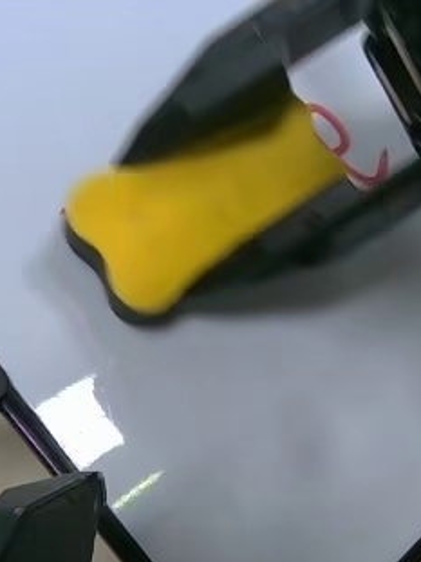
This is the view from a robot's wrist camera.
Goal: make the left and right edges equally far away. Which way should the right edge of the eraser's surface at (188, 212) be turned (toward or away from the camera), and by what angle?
turn it toward the camera by 5°
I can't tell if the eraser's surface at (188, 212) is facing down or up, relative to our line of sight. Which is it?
up
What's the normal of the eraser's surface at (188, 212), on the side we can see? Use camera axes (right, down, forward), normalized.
x=0.10, y=-0.35, z=-0.93
